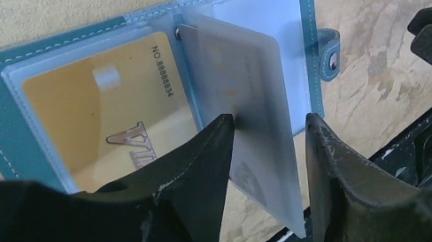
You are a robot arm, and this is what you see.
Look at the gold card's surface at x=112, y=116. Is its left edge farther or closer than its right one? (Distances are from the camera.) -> closer
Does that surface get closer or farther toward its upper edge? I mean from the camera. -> closer
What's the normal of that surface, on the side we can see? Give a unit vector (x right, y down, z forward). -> (0.54, 0.42, -0.73)
